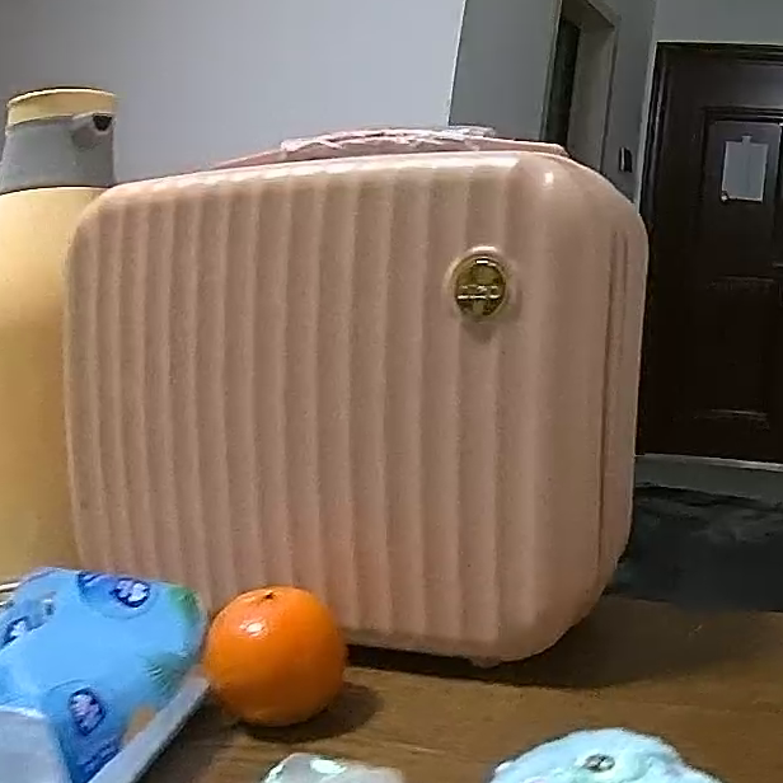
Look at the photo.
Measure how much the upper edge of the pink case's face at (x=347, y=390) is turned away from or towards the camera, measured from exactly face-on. 7° towards
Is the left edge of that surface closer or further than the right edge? Further
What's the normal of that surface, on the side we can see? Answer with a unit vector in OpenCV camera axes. x=-0.42, y=0.11, z=-0.90
